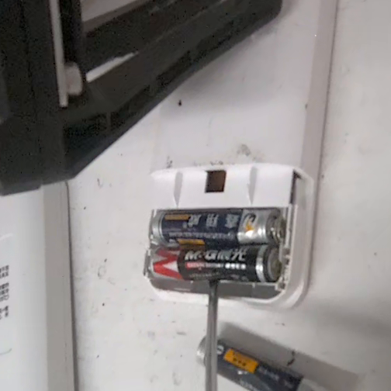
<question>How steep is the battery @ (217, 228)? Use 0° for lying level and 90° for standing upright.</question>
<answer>1 degree</answer>
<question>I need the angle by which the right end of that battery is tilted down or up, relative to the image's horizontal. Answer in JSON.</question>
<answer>{"direction": "none", "degrees": 0}</answer>
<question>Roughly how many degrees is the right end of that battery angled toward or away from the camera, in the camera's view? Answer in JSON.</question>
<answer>{"direction": "toward", "degrees": 30}</answer>
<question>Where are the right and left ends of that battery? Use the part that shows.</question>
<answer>(285, 227) and (150, 228)</answer>
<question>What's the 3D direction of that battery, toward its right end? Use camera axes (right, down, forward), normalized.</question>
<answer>[0.85, -0.03, -0.52]</answer>
